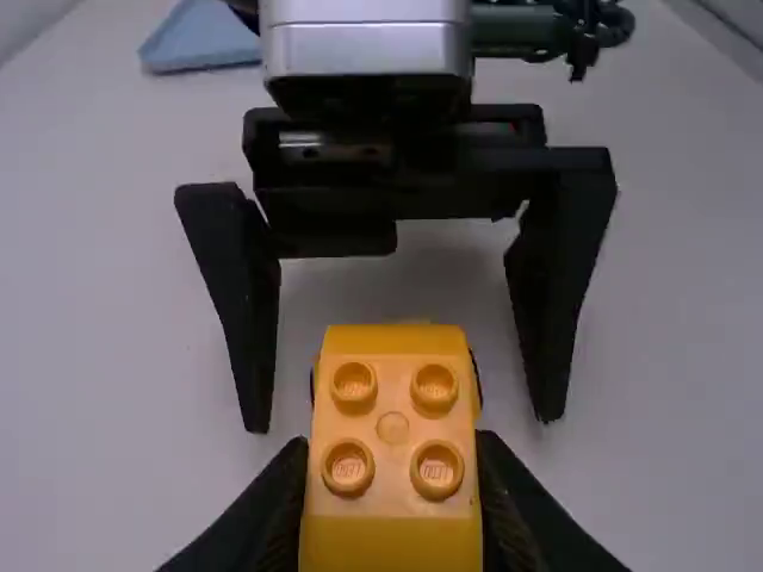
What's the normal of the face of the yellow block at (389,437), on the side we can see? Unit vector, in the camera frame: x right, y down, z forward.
(-0.05, -0.57, -0.82)
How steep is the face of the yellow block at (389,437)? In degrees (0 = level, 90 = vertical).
7 degrees.
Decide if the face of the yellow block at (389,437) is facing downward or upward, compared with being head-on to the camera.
Upward.
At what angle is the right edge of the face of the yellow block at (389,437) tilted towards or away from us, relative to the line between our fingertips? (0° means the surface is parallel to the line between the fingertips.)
Towards us by 2 degrees.
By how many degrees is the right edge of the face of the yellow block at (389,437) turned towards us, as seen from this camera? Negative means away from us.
2
